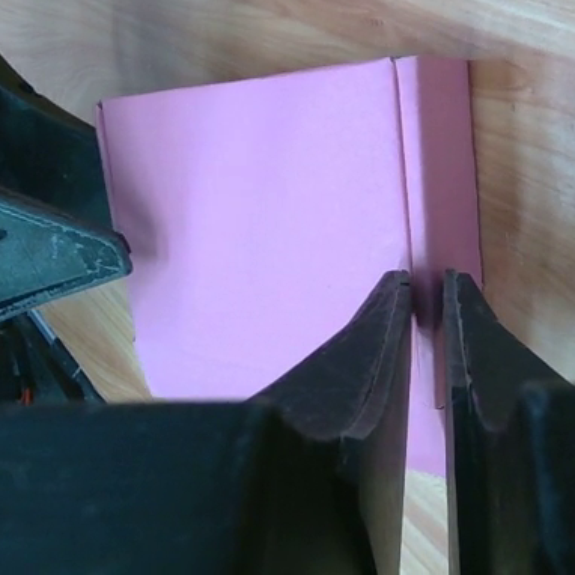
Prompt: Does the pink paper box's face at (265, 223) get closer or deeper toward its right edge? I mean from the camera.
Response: closer

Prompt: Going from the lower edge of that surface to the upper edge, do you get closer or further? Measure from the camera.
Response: closer

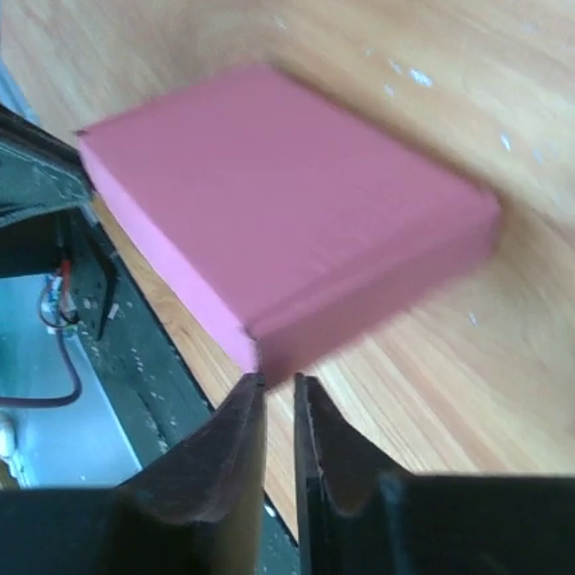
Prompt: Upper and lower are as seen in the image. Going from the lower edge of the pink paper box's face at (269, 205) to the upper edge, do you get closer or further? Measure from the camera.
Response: further

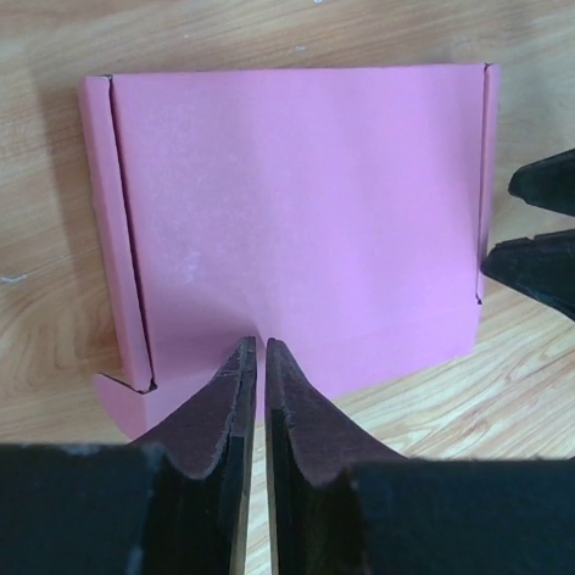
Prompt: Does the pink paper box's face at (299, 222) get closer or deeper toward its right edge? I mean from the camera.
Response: deeper

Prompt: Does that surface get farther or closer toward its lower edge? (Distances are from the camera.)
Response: farther

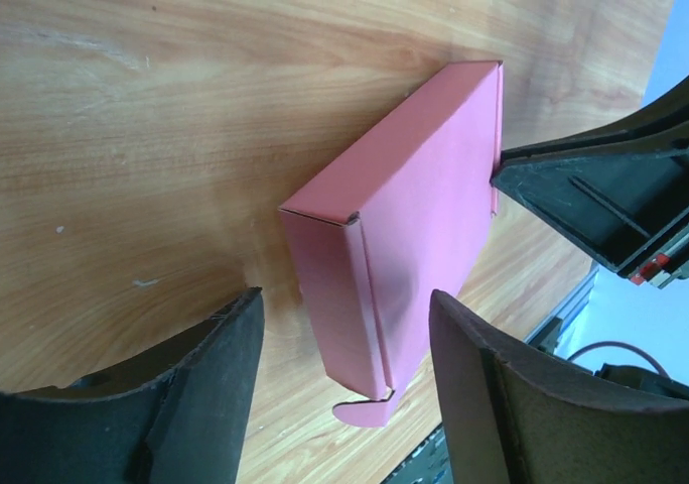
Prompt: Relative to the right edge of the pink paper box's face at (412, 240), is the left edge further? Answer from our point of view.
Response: no

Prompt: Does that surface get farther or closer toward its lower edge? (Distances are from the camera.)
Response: farther

